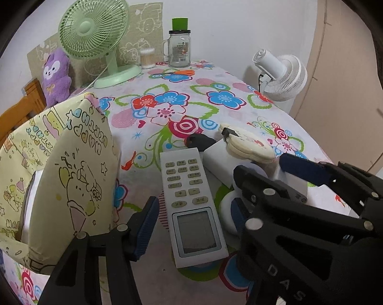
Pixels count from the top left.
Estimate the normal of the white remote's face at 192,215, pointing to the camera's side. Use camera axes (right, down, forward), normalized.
x=0.02, y=-0.65, z=-0.76
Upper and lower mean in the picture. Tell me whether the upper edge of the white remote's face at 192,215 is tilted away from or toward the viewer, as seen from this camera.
away from the viewer
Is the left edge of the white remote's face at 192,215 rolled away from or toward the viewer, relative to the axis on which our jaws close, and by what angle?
0 deg
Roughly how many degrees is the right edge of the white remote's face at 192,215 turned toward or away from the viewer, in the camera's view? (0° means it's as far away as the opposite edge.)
away from the viewer by 1 deg
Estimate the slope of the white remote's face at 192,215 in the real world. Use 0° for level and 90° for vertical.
1 deg
